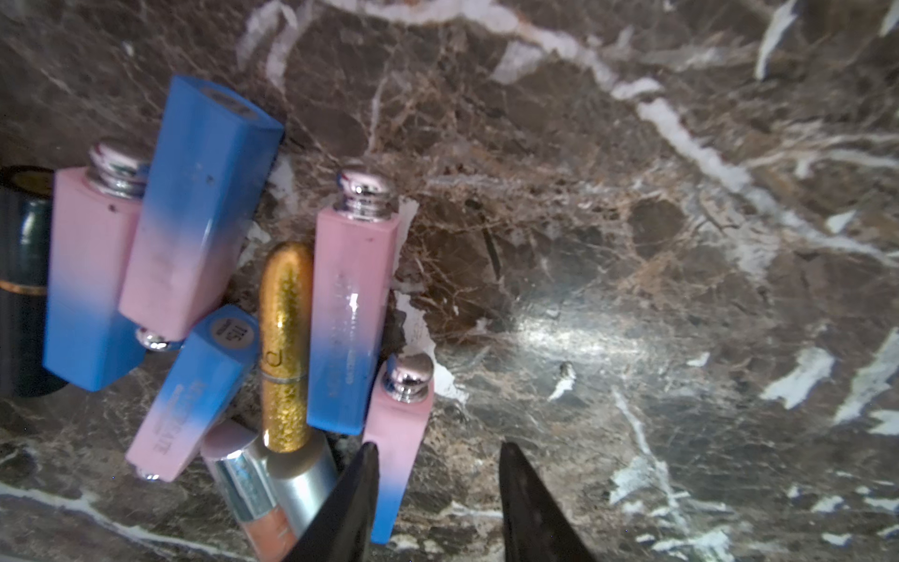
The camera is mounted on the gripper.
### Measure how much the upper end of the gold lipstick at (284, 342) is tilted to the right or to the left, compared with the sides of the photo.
to the right by 2 deg

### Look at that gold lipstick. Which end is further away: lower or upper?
the lower end

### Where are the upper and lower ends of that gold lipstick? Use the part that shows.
(288, 241) and (281, 453)

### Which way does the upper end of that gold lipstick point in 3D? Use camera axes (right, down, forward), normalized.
x=0.21, y=-0.92, z=-0.34

